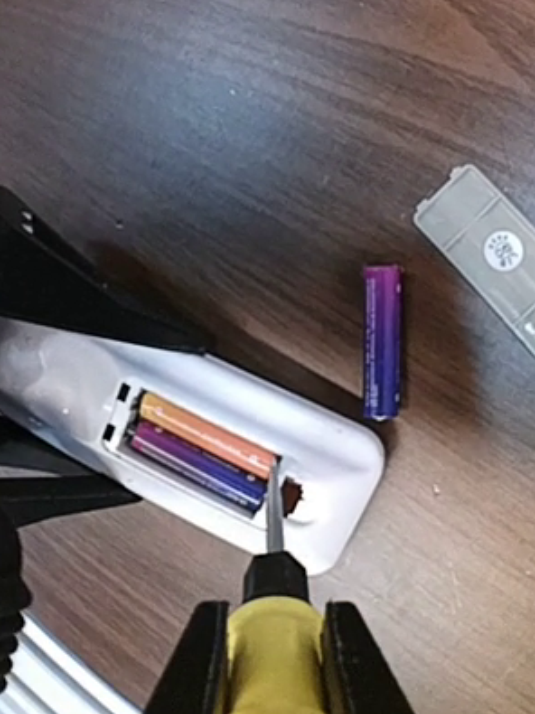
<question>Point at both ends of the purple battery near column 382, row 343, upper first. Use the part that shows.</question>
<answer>column 383, row 266 and column 380, row 420</answer>
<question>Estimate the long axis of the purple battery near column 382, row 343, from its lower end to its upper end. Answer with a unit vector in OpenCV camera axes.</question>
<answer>x=0.01, y=-0.99, z=-0.12</answer>
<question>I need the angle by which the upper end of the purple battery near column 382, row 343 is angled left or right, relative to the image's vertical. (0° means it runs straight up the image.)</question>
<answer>Right by 1°</answer>
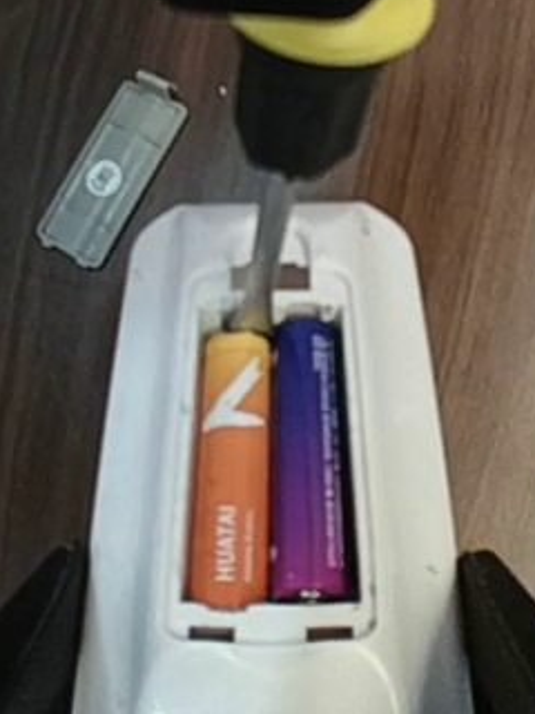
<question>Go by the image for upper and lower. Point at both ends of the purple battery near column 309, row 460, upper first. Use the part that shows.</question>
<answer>column 307, row 319 and column 310, row 600</answer>
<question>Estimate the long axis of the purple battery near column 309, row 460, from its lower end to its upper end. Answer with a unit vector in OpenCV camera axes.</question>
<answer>x=0.02, y=-0.84, z=0.55</answer>
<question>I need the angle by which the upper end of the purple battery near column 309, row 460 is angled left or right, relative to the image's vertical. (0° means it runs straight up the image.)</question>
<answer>Left by 1°</answer>
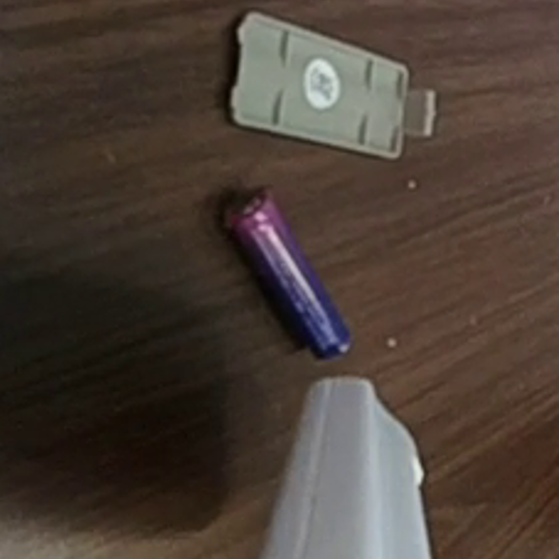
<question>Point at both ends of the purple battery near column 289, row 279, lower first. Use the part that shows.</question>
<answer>column 337, row 357 and column 242, row 201</answer>
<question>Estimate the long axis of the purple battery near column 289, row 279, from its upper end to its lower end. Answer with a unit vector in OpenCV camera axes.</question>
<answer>x=0.44, y=0.72, z=0.54</answer>
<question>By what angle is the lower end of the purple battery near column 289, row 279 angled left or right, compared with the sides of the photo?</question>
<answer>Right by 31°</answer>
